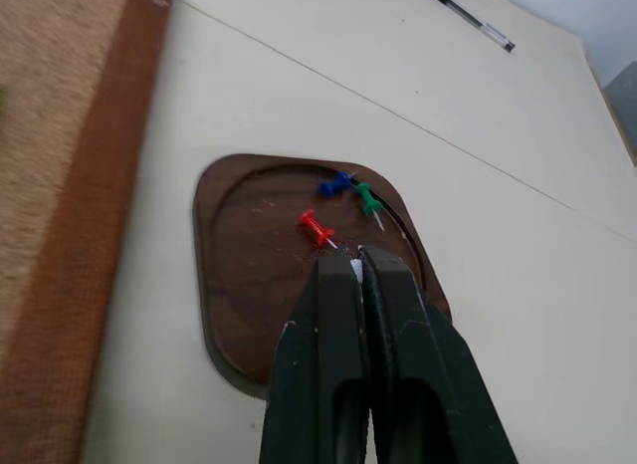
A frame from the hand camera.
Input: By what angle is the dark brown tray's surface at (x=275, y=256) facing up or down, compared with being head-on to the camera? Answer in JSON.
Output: {"direction": "up", "degrees": 32}
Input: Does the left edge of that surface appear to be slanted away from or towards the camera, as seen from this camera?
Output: Towards.
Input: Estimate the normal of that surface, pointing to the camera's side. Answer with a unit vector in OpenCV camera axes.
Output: [0.44, -0.54, -0.72]
